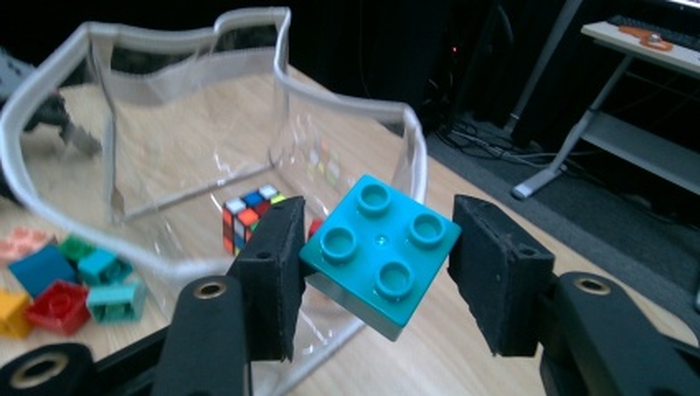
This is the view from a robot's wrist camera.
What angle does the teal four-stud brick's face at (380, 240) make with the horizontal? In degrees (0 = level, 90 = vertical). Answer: 22 deg
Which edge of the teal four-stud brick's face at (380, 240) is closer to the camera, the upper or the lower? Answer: lower
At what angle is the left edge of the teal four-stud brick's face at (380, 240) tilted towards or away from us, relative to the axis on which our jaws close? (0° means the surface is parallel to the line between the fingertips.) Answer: towards by 1 deg
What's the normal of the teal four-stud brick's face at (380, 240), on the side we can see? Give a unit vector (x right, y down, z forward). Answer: (0.03, -0.49, -0.87)
